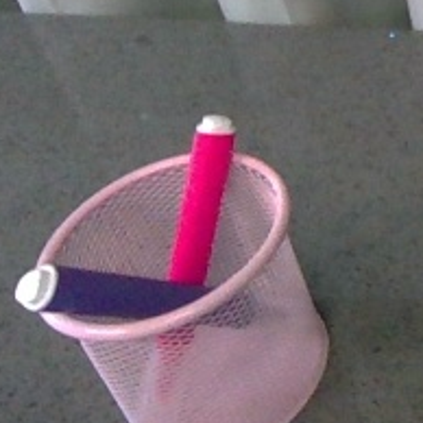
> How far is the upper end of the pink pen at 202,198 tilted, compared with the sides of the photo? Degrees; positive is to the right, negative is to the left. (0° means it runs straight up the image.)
12
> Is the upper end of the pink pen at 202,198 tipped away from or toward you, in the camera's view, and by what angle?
toward by 15°
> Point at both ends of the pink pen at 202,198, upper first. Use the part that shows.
219,116 and 185,284
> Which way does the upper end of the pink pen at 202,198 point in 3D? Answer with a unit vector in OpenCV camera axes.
(0.12, -0.95, -0.27)
